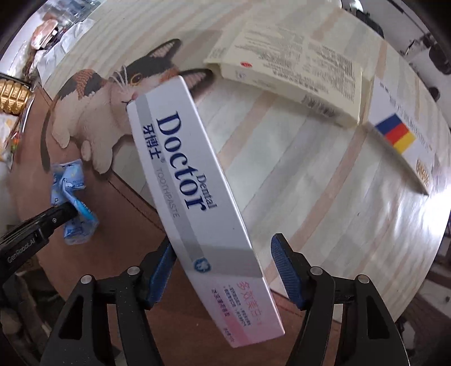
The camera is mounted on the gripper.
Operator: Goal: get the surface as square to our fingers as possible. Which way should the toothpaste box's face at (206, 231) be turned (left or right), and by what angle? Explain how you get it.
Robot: Normal (right, down, forward): x=-0.03, y=-0.05, z=-1.00
Fingers: x=-0.01, y=-0.21, z=0.98
Result: Turn it right by 3°.
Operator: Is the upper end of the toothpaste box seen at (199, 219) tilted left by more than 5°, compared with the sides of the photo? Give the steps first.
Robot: Ends: upper (153, 83); lower (259, 346)
Result: Yes.
